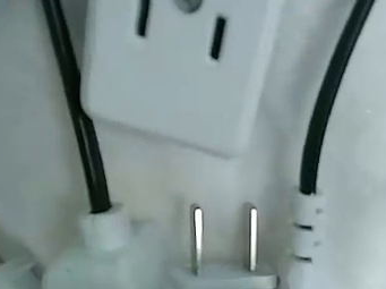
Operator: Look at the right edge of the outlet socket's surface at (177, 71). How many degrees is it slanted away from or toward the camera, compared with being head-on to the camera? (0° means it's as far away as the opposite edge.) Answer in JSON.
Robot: {"direction": "toward", "degrees": 12}
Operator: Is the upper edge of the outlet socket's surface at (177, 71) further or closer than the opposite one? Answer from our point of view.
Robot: closer
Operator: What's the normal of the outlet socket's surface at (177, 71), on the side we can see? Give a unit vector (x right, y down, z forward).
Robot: (-0.17, 0.36, -0.92)
